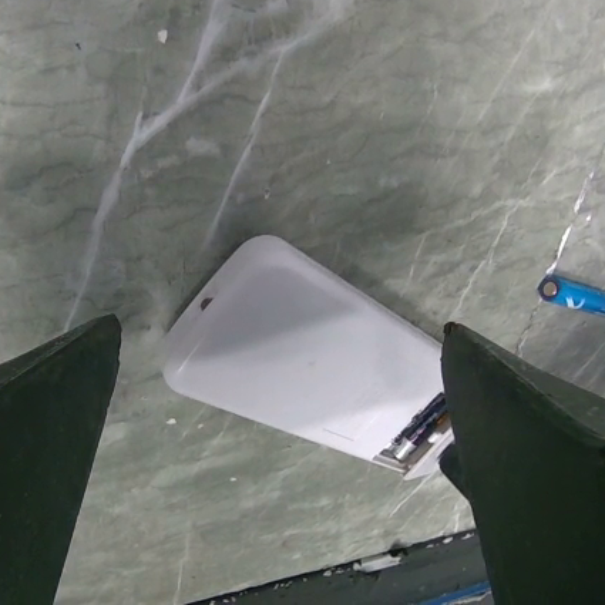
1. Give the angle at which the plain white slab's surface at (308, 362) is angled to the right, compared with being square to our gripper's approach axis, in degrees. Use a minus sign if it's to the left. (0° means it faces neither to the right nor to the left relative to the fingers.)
24
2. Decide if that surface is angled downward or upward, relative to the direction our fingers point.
Upward.
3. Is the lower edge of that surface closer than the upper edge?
Nope.
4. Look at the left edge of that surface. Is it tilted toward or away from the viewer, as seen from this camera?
Toward the viewer.
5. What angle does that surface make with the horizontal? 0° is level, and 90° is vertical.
2 deg.
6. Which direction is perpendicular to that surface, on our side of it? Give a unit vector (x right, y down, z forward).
(0.38, 0.53, -0.76)
